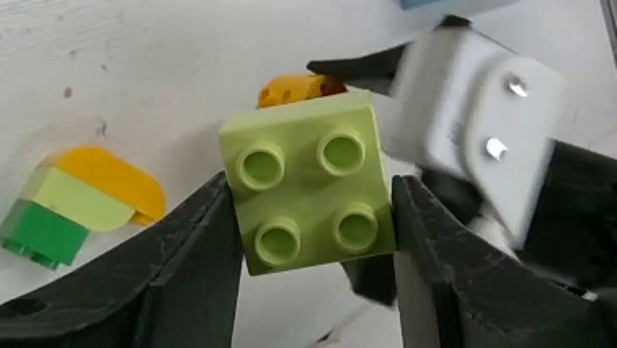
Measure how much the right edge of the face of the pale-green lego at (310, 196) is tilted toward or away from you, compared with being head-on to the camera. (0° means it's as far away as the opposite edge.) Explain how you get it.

Normal (right, down, forward): [-0.07, 0.27, -0.96]
Result: 4° toward

